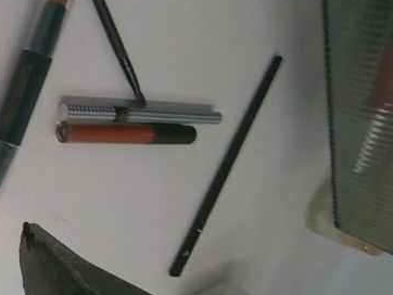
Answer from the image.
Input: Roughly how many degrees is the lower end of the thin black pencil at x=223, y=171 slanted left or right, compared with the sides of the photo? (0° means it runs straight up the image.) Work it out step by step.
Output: Ends: lower x=173, y=276; upper x=278, y=55
Result: Left by 25 deg.
